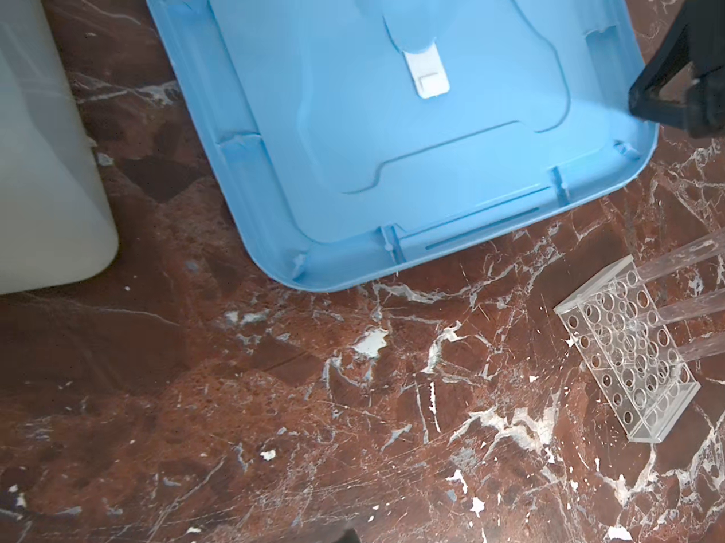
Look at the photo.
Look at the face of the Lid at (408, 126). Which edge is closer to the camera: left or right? right
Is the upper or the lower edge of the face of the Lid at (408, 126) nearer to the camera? lower
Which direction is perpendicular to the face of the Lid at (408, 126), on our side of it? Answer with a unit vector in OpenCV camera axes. [-0.26, -0.14, -0.96]
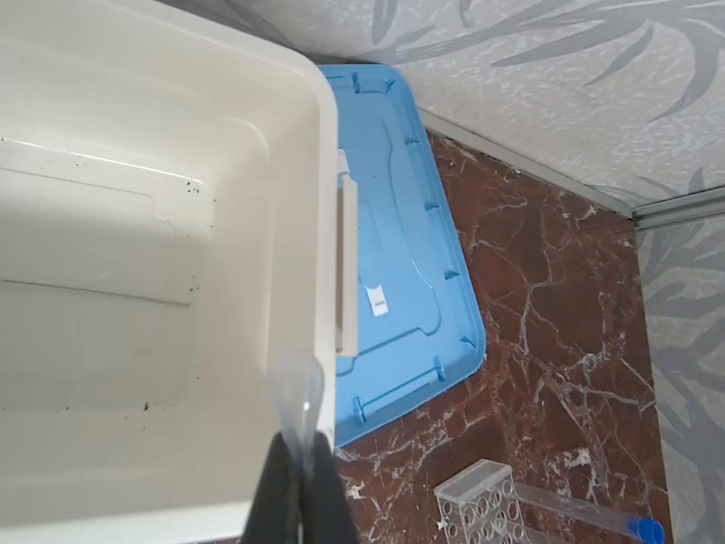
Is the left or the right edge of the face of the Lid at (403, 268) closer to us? left
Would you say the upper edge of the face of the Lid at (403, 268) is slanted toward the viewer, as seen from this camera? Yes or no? no
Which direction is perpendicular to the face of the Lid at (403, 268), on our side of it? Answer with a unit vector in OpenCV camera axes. [0.57, -0.13, -0.81]
